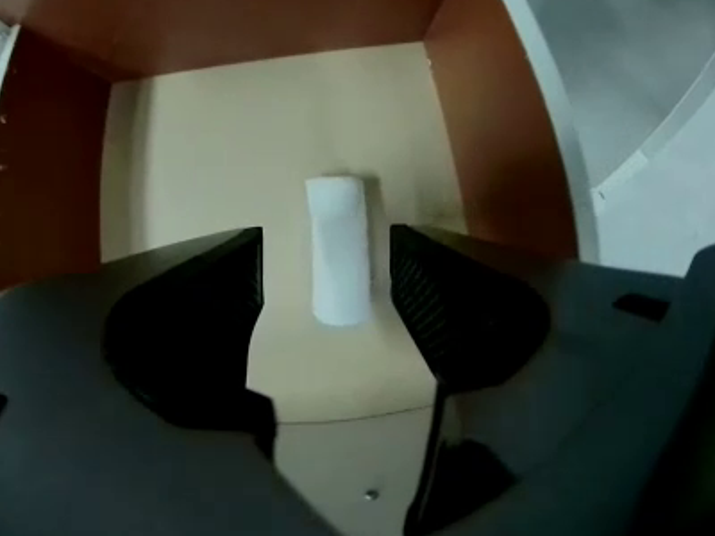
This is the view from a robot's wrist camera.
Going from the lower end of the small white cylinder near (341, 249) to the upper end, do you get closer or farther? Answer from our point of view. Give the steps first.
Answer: Ends: upper (339, 176); lower (342, 326)
Axis, lower to upper (right, down, forward): (-0.02, -0.94, -0.34)
Result: Closer.
